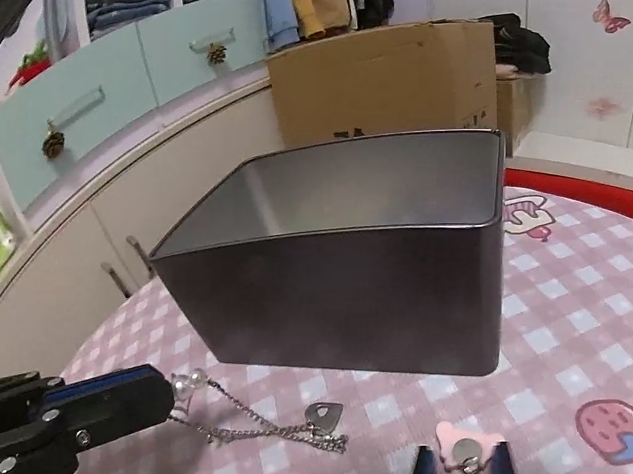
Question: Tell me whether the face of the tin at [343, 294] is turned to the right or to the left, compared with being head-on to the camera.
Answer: to the left

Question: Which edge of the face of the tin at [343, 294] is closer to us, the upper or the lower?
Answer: the upper edge

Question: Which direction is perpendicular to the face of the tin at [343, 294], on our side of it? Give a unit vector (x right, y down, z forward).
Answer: (-0.35, 0.56, -0.75)

